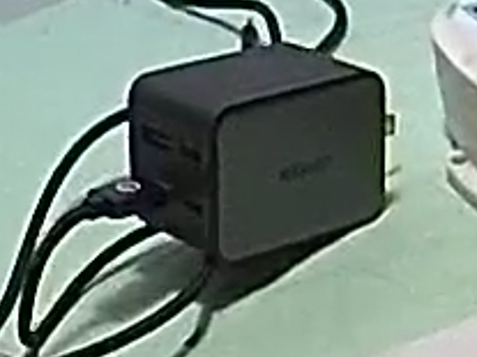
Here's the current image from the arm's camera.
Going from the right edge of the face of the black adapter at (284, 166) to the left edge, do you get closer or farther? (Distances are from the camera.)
closer

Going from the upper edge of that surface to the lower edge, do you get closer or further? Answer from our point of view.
further

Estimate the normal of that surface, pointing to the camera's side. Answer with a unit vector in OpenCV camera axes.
(0.65, 0.22, -0.73)

